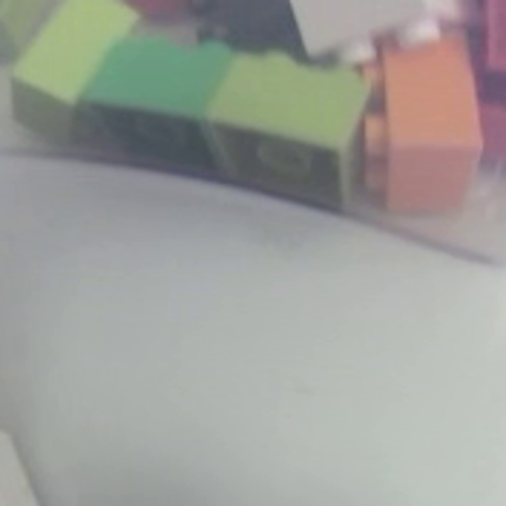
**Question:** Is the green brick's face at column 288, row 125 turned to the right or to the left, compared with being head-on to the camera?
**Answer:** Left.

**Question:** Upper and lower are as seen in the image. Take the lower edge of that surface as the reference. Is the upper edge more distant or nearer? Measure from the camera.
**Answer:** Nearer.

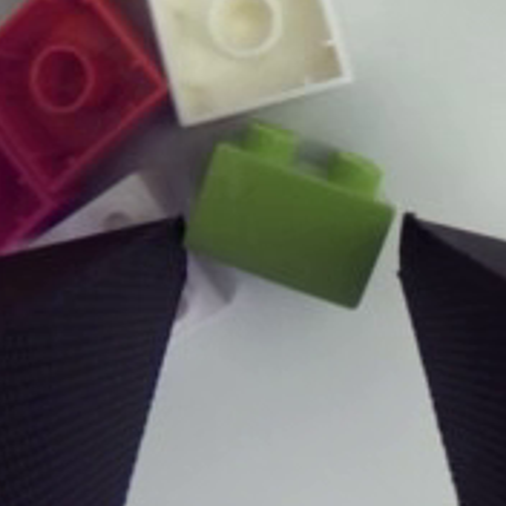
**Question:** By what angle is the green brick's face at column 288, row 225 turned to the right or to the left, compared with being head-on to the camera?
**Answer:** Left by 6°.

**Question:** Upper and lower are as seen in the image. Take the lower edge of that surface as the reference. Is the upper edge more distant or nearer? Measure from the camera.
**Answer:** Nearer.

